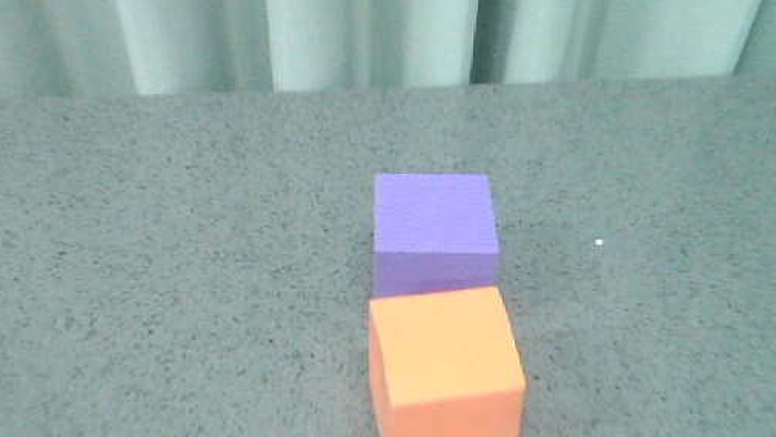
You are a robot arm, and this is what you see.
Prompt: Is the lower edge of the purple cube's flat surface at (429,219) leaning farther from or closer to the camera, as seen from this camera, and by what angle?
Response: Closer by 48°.

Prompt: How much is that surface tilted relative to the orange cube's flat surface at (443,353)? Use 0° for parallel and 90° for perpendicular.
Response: 1°.

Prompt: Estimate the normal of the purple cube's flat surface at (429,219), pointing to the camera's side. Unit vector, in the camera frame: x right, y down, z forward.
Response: x=0.03, y=-0.75, z=-0.67

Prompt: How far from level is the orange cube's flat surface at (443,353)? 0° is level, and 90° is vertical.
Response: 1°.

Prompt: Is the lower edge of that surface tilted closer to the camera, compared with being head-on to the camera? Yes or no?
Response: Yes.

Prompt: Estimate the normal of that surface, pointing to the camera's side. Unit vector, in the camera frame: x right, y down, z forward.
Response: x=0.00, y=-0.75, z=-0.66

